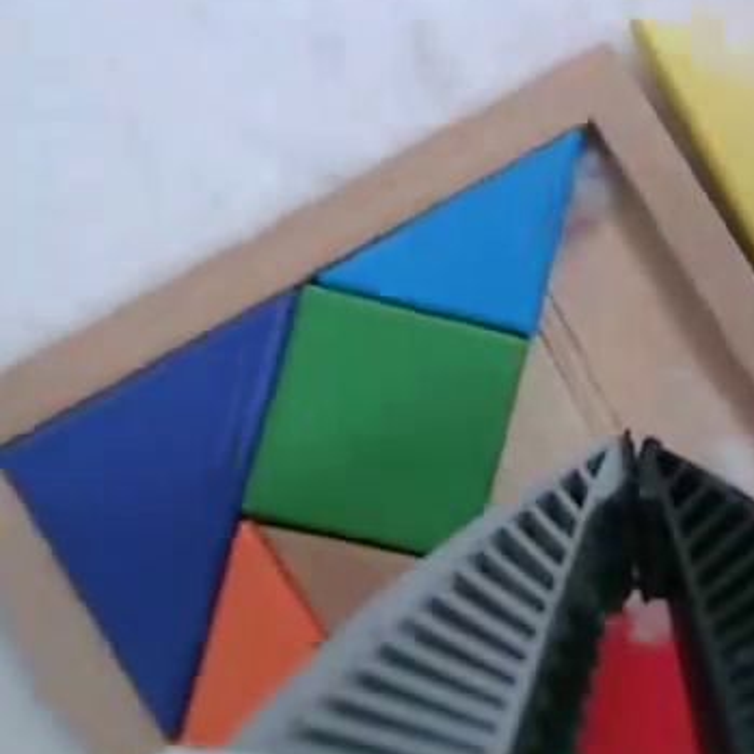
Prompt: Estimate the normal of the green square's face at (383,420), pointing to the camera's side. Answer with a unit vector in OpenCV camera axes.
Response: x=-0.14, y=0.05, z=-0.99

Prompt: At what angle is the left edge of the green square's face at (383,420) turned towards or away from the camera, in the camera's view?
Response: away by 7 degrees

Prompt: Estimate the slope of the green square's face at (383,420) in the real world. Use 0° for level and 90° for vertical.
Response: 5 degrees

